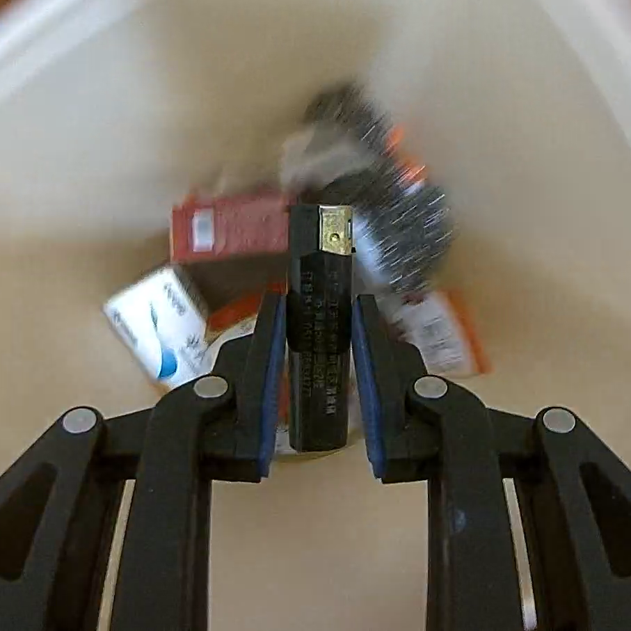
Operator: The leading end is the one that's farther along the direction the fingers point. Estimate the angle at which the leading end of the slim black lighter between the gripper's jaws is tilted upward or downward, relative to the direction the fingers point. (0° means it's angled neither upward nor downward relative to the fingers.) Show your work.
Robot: Ends: upper (319, 202); lower (322, 453)
Axis, lower to upper (right, down, forward): x=-0.01, y=-0.97, z=-0.25
Fingers: x=-0.02, y=-0.52, z=0.86
Result: up by 73 deg
